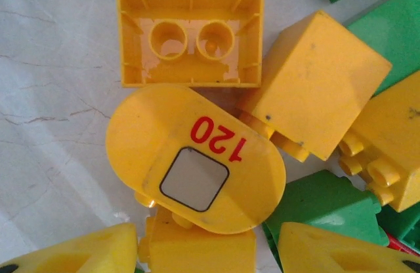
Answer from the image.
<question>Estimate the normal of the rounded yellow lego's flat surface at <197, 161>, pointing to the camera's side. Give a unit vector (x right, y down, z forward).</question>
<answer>(0.08, 0.19, -0.98)</answer>
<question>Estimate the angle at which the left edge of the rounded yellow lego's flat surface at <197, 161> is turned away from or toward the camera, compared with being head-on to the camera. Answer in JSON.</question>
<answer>{"direction": "toward", "degrees": 2}</answer>
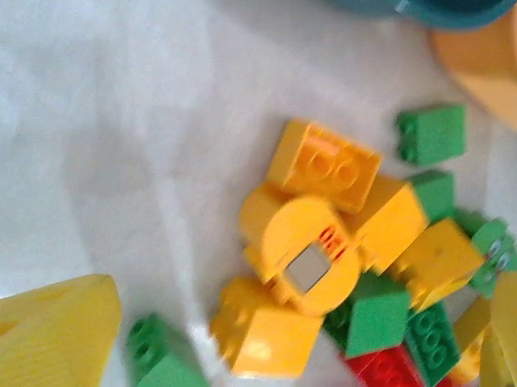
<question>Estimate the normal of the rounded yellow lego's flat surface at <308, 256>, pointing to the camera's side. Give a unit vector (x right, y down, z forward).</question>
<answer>(0.37, 0.27, -0.89)</answer>
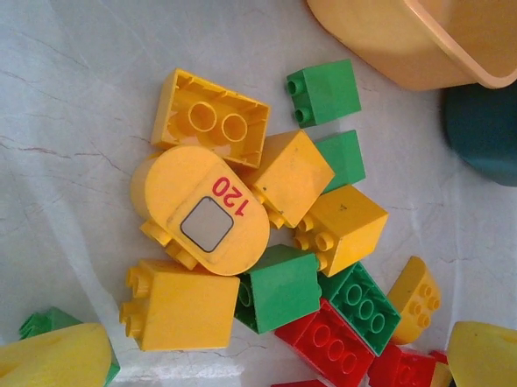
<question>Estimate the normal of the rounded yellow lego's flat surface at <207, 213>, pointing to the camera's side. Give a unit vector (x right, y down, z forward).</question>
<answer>(0.49, 0.02, -0.87)</answer>
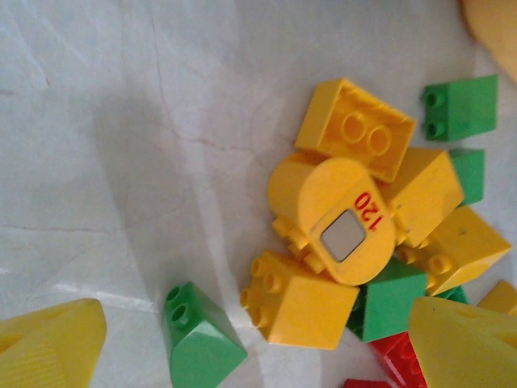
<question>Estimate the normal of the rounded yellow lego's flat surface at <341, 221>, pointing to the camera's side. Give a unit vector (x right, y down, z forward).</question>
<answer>(0.36, 0.19, -0.91)</answer>
